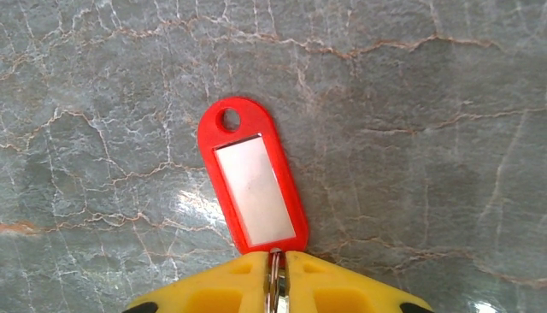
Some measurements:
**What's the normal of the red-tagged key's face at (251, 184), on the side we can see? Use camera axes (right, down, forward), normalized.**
x=-0.27, y=0.21, z=-0.94

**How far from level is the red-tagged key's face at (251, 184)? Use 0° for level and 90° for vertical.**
2°

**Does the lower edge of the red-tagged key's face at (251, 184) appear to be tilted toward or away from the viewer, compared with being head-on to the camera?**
Away

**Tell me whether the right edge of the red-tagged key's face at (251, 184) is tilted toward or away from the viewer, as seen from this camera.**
Toward

